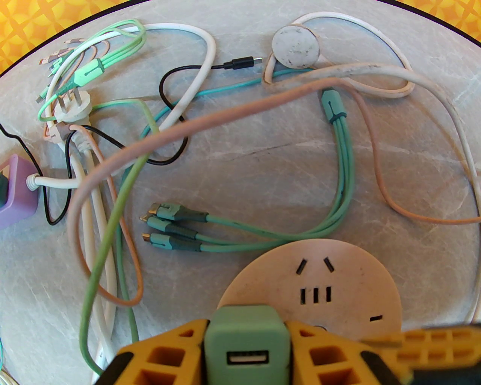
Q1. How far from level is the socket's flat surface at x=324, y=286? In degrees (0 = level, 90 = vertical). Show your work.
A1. Normal (right, down, forward): [-0.05, -0.24, -0.97]
Up: [-0.06, -0.26, -0.96]
Result: 1 deg

